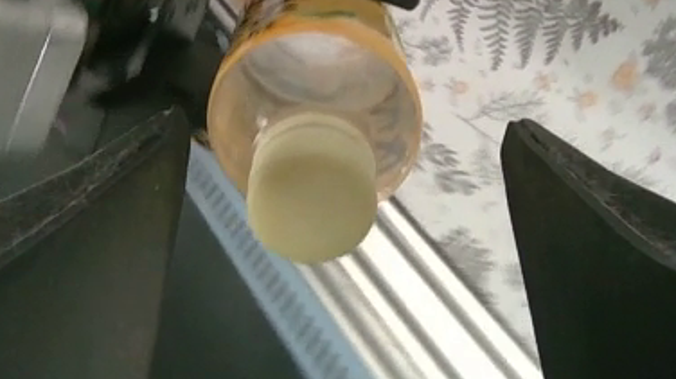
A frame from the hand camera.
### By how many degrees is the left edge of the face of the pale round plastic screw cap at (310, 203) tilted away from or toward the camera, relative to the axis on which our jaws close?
5° toward the camera.

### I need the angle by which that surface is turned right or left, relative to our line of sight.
2° right.

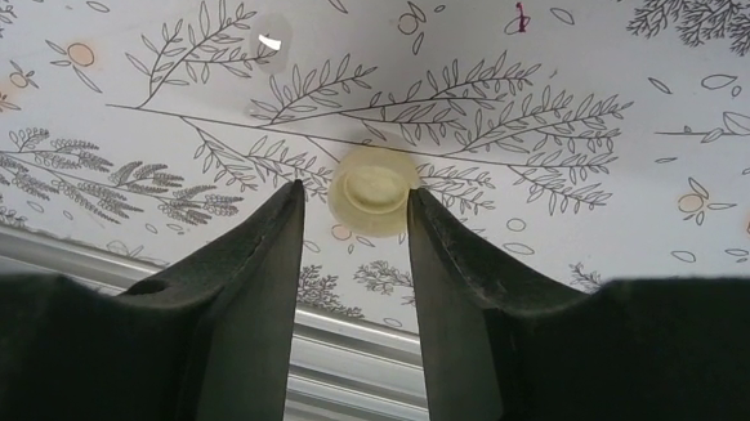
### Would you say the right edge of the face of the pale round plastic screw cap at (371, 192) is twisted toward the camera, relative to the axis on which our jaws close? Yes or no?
Yes.

